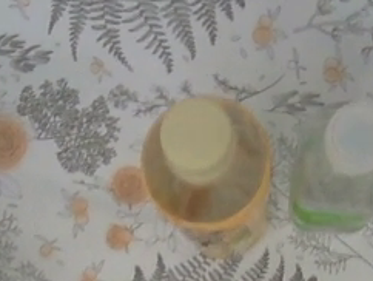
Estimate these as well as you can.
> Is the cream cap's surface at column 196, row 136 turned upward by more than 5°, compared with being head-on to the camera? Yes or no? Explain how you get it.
Normal (right, down, forward): (-0.07, -0.26, -0.96)
Result: Yes
